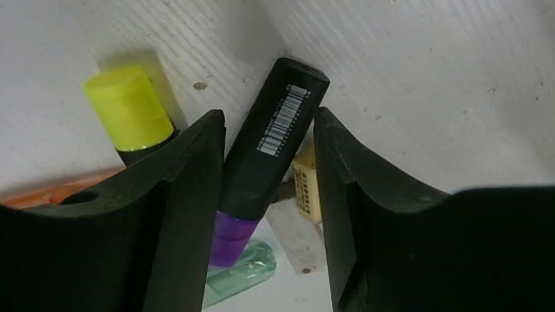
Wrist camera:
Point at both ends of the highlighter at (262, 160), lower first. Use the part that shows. (215, 267) and (304, 64)
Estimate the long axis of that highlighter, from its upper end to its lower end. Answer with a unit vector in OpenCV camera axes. x=-0.37, y=0.81, z=0.46
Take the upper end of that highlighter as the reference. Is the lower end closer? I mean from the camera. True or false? False
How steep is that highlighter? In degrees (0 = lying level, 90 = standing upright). 10 degrees
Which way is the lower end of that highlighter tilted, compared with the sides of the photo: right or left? Left
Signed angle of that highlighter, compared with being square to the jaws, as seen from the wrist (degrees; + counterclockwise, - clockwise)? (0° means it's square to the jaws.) -27
